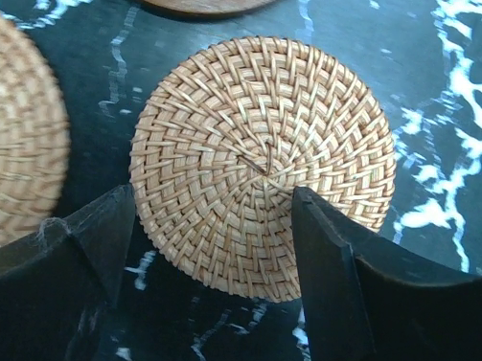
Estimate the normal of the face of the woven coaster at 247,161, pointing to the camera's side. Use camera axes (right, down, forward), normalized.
x=0.05, y=0.19, z=-0.98

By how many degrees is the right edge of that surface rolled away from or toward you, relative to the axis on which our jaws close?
Away by 1°

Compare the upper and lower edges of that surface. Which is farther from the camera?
Lower

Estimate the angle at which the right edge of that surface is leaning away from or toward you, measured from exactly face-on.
Away by 4°

